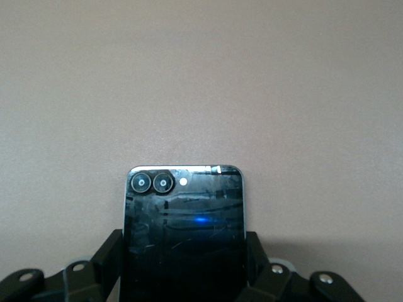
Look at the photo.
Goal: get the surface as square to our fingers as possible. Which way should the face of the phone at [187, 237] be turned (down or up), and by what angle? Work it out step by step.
Normal (right, down, forward): [0.00, -0.21, -0.98]
Fingers: [0.00, -0.11, 0.99]
Result: Turn it down by 18°
